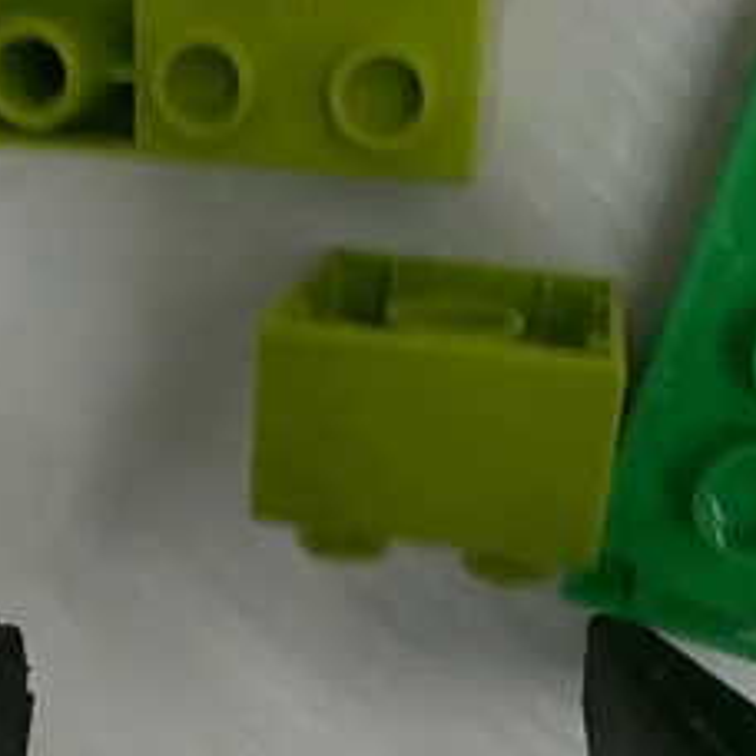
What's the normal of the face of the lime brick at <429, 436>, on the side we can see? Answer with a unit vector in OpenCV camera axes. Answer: x=-0.18, y=0.30, z=-0.94
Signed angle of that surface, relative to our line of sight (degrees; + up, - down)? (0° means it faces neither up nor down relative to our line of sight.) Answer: -20
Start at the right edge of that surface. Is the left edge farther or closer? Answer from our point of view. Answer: farther
